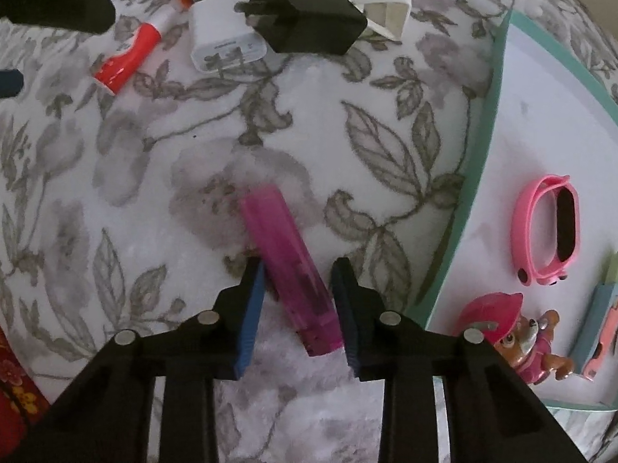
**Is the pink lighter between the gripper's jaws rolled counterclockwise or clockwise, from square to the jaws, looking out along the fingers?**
CCW

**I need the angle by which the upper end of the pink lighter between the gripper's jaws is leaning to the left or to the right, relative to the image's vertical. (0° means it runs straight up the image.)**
26° left

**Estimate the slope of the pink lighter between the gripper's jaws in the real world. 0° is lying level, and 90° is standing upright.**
1°

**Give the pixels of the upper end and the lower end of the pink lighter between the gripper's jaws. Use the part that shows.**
[254, 189] and [332, 351]

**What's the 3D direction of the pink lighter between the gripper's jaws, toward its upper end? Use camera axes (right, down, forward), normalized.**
(-0.44, -0.90, 0.09)

